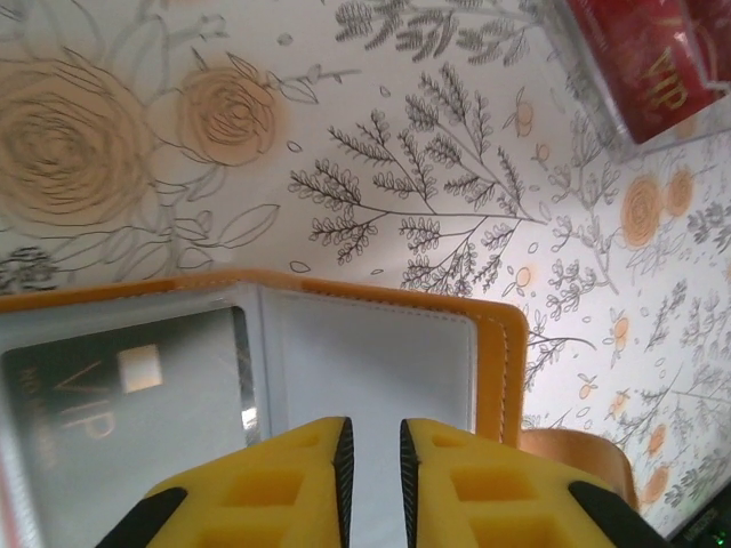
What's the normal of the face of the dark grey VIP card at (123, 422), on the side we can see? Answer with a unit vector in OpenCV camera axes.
x=0.62, y=0.13, z=-0.78
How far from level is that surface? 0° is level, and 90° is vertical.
7 degrees
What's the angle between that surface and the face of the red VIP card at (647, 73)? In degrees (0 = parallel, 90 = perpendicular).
52 degrees
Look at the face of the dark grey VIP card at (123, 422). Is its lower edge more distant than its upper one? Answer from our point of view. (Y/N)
Y
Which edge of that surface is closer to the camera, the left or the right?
left
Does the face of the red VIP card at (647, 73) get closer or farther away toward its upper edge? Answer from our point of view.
closer
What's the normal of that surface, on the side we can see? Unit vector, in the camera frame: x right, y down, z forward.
x=-0.05, y=0.69, z=-0.72
